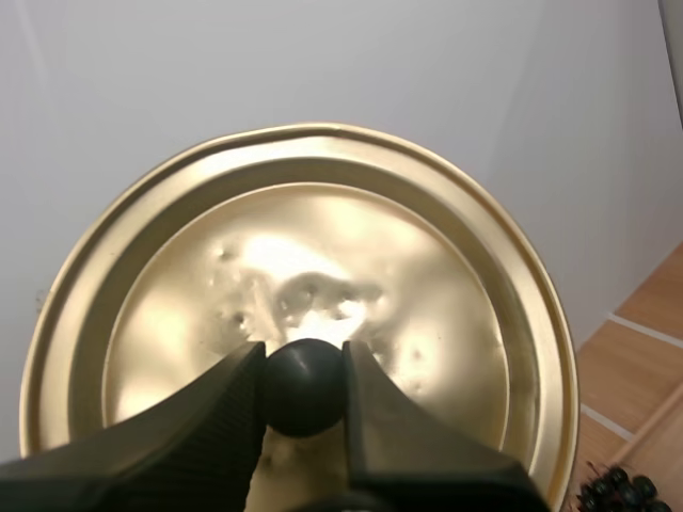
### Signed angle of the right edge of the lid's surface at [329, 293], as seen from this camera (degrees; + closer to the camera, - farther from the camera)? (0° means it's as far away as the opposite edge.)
0

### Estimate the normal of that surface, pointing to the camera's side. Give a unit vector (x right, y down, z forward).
[0.02, -0.19, -0.98]

